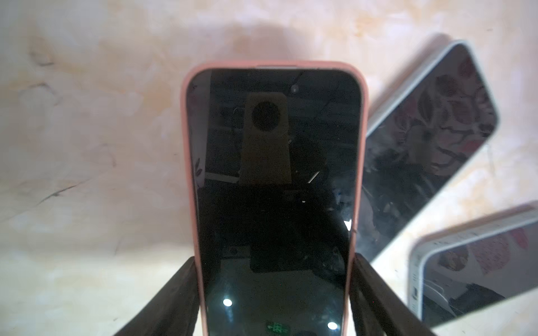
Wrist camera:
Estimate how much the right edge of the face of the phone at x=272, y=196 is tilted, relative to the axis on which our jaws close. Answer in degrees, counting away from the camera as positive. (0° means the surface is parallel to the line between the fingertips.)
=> 2
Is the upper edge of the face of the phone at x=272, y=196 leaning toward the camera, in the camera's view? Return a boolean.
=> True
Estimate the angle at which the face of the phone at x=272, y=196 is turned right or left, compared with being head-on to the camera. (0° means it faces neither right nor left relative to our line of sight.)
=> 3° right.
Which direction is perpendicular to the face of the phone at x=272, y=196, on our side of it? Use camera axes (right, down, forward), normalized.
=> (0.03, 0.22, -0.98)
